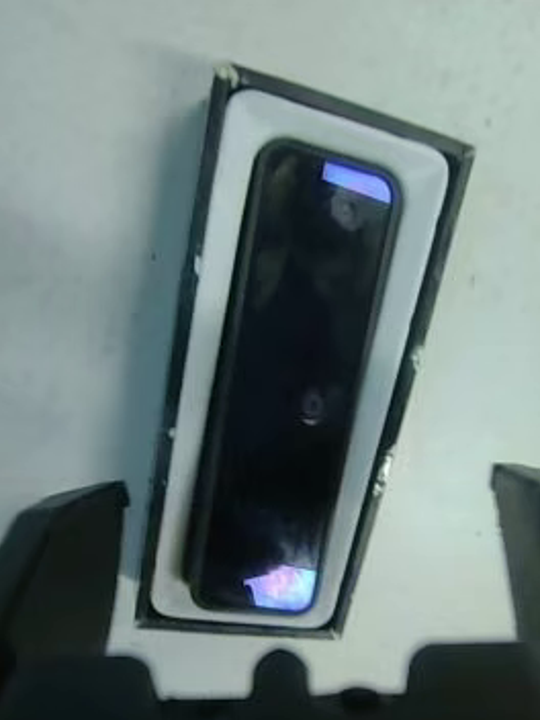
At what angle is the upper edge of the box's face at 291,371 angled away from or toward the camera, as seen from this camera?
Toward by 8 degrees
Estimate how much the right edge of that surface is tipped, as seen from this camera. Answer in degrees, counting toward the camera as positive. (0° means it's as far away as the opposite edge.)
-11
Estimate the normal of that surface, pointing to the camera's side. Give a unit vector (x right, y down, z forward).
x=0.16, y=0.12, z=-0.98
